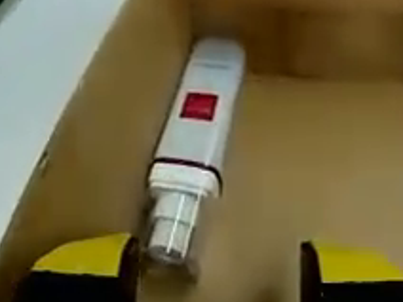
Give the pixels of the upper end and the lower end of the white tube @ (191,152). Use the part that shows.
(224,39) and (158,264)
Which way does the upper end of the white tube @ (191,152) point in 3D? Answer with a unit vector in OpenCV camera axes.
x=0.23, y=-0.85, z=0.47
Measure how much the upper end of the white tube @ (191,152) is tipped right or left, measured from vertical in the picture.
16° right
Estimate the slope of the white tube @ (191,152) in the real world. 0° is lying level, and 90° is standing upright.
4°
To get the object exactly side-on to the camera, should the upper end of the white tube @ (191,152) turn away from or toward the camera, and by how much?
Turn it 30° toward the camera
